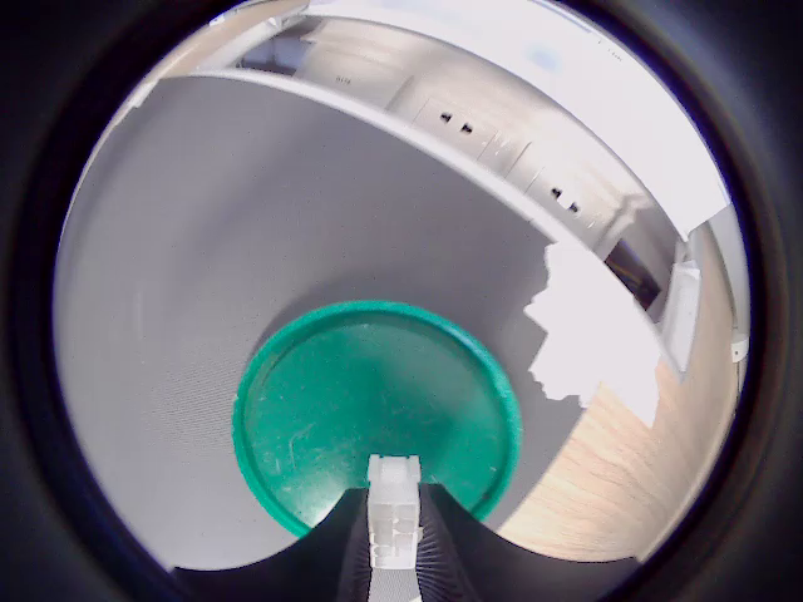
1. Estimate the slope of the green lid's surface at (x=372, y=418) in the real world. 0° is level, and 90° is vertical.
1 degree
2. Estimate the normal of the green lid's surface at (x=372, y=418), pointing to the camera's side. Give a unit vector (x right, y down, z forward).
x=0.10, y=-0.13, z=-0.99
